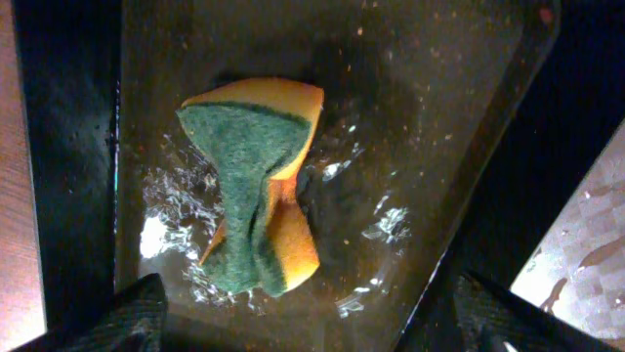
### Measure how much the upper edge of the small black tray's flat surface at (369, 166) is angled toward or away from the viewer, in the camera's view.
Toward the viewer by 20 deg.

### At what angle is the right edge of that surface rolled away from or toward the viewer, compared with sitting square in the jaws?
Toward the viewer by 4 deg.

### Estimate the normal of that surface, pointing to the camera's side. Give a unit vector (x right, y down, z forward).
x=-0.07, y=0.38, z=-0.92

